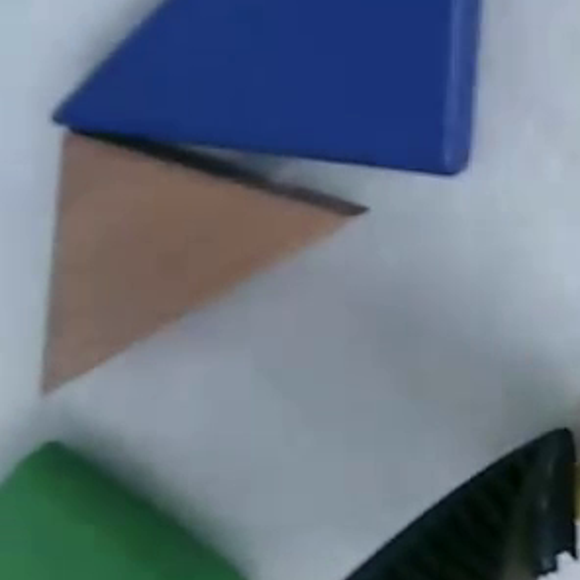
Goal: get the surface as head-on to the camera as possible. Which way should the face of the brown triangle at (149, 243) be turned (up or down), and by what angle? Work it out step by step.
Normal (right, down, forward): (-0.34, 0.33, -0.88)
Result: turn it 19° up
